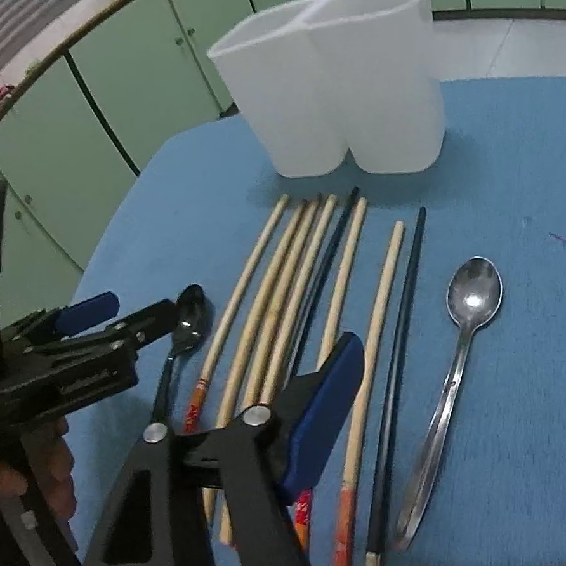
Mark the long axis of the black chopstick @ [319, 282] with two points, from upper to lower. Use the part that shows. [357, 187] and [286, 380]
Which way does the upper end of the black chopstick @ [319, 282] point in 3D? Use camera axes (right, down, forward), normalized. x=0.37, y=-0.84, z=0.40
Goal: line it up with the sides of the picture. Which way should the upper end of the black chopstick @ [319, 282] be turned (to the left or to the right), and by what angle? turn it 20 deg left
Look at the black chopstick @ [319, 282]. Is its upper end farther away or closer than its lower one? farther away
